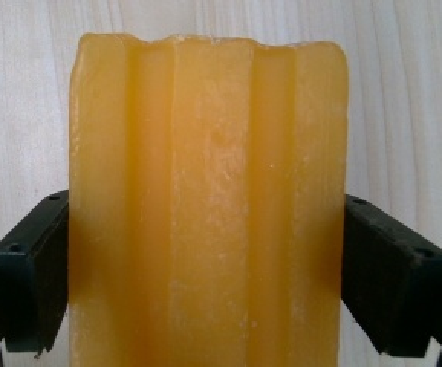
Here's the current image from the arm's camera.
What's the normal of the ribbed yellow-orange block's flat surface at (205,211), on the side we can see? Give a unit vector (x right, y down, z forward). (0.15, 0.02, -0.99)
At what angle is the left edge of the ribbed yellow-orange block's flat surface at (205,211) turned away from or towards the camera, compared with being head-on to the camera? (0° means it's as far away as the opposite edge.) 6° towards the camera
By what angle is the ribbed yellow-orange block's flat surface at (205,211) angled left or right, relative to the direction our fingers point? 1° left
